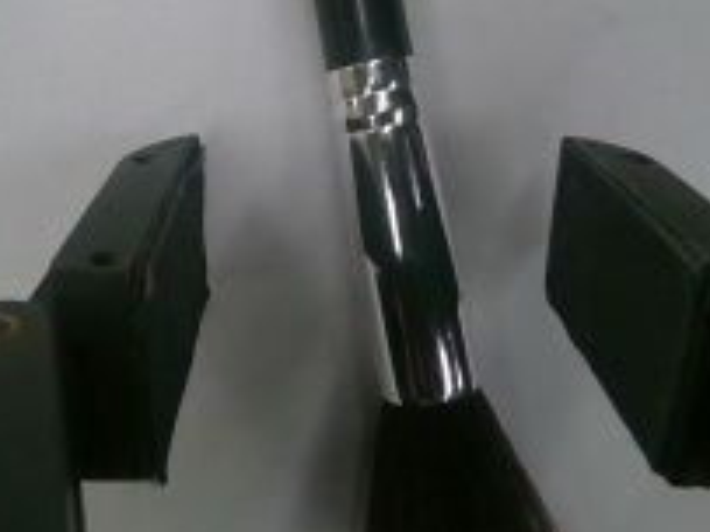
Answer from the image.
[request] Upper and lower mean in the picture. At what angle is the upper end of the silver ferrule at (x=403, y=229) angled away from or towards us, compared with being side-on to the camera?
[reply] Towards by 4 deg.
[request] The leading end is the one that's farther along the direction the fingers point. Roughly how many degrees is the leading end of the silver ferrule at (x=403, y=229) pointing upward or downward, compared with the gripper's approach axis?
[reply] Up by 72 deg.
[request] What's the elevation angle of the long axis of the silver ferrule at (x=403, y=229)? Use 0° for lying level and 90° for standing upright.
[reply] 5 deg.
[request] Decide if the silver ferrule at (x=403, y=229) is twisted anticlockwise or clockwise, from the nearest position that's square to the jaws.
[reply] Anticlockwise.
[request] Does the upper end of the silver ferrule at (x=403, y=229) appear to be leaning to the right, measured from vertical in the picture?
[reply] No.
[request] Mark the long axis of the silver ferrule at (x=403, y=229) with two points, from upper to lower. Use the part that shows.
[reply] (x=368, y=62) and (x=439, y=403)
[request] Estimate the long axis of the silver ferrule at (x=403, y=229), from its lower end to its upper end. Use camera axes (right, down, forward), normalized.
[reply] (-0.20, -0.98, -0.10)
